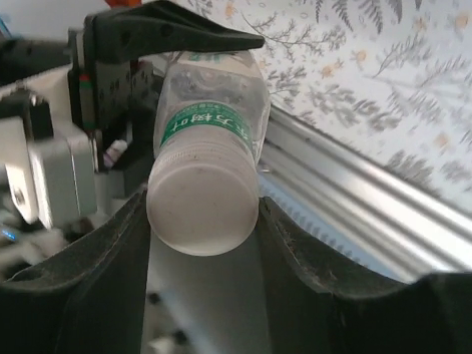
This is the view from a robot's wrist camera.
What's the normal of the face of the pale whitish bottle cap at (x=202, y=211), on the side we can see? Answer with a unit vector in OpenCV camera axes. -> (0.05, 0.40, -0.92)
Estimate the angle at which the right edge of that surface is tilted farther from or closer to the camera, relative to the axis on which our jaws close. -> Closer to the camera by 1°
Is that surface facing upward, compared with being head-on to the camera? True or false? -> False
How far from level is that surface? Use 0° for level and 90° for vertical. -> 53°
